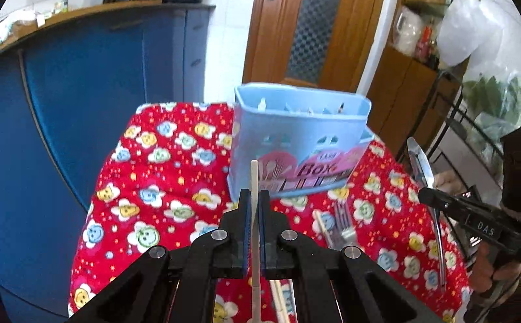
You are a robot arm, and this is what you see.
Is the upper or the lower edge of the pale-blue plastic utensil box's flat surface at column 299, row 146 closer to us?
The upper edge

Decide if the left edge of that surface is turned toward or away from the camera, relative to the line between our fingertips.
Toward the camera

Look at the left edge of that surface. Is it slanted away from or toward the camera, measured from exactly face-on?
Toward the camera

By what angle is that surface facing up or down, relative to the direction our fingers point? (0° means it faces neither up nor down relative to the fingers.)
Down by 22 degrees

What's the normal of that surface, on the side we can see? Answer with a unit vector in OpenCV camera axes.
(0.20, 0.67, -0.71)

